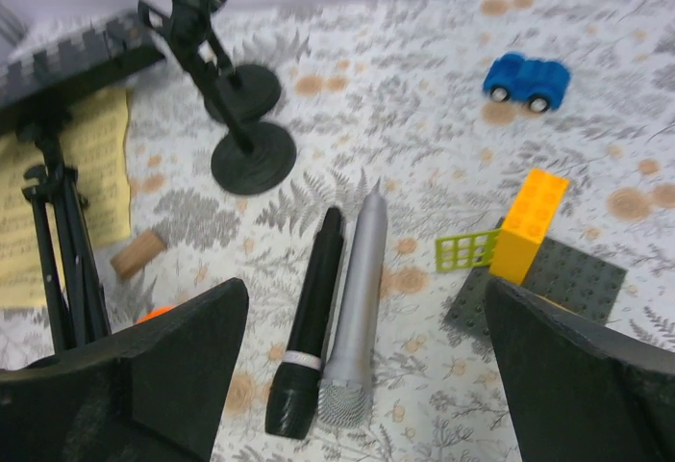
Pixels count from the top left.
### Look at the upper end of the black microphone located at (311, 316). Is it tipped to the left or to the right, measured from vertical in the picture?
Right

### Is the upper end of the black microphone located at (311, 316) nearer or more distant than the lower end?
More distant

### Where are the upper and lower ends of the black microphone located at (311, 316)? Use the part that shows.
(335, 207) and (285, 437)

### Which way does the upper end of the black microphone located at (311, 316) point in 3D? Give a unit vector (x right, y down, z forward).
(0.18, -0.85, 0.50)

